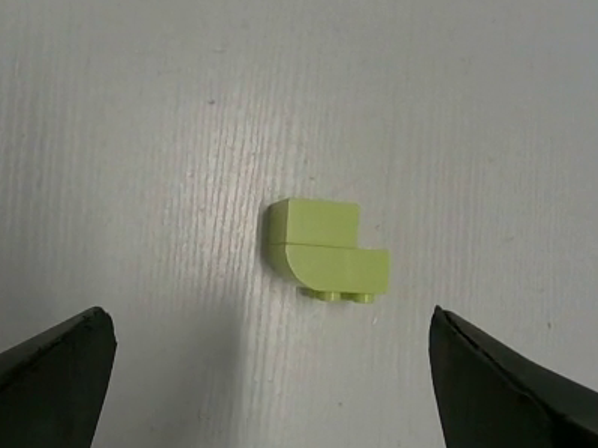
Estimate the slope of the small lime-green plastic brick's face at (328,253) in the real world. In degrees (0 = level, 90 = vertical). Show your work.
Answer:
Normal (right, down, forward): x=0.27, y=-0.07, z=-0.96
Up: x=0.28, y=-0.07, z=-0.96
Result: 1°
